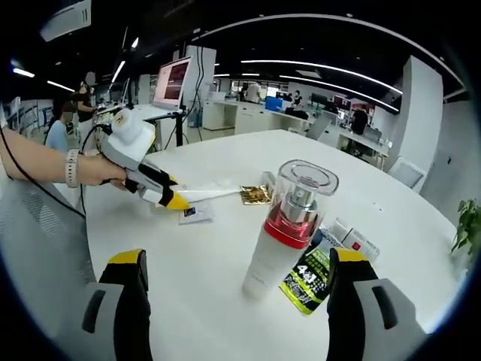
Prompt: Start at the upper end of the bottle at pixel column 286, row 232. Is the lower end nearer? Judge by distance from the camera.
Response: nope

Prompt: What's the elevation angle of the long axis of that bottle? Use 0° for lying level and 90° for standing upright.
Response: 83°

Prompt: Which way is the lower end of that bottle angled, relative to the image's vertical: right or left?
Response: left

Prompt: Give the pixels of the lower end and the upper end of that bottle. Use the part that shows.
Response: column 251, row 296 and column 312, row 163

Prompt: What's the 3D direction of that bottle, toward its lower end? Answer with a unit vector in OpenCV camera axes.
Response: [-0.17, 0.90, 0.41]

